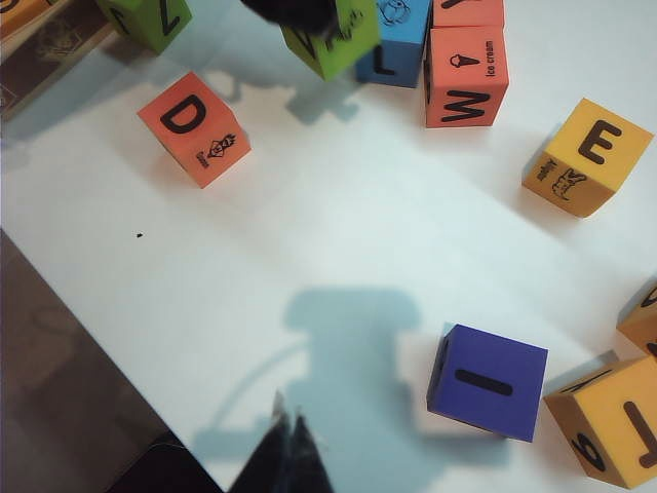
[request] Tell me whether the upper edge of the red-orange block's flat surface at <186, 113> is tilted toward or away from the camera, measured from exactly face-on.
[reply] away
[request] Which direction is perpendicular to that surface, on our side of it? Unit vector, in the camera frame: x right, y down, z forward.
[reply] x=-0.10, y=-0.32, z=-0.94
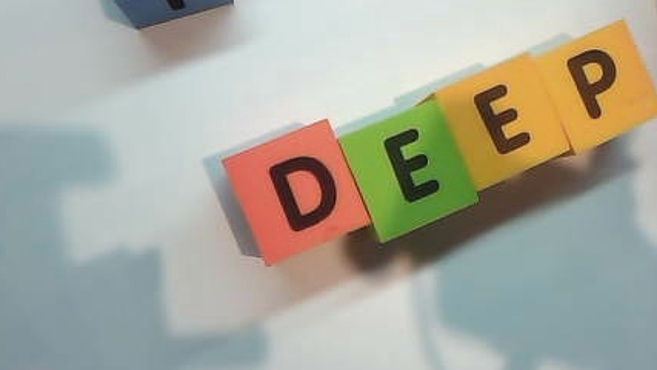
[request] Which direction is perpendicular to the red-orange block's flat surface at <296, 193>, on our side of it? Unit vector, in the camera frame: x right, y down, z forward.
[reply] x=0.06, y=-0.02, z=-1.00
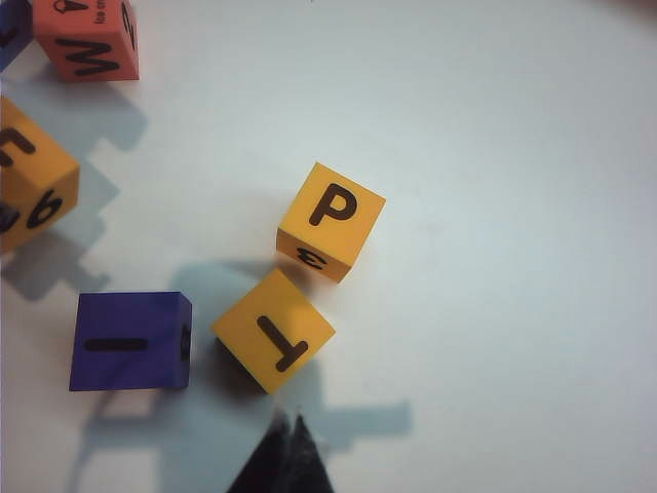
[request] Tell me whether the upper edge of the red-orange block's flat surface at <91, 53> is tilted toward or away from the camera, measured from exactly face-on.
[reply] toward
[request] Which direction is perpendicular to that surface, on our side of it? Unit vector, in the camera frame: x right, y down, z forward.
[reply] x=0.15, y=0.96, z=-0.24
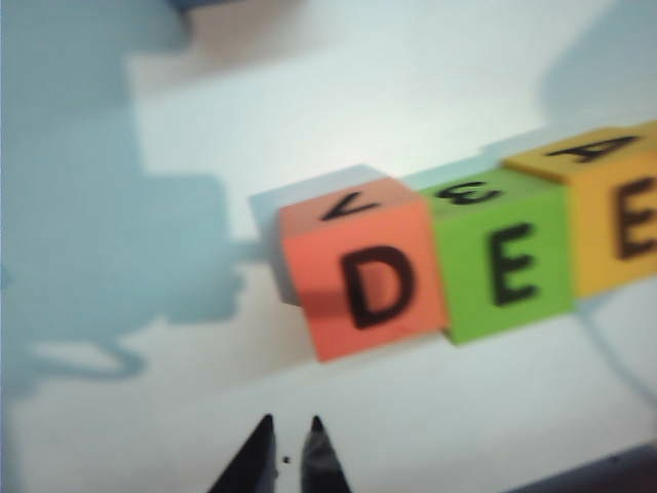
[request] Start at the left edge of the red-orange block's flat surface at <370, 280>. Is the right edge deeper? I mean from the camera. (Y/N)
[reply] Y
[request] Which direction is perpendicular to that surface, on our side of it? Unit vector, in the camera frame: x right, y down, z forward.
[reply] x=0.11, y=0.35, z=-0.93
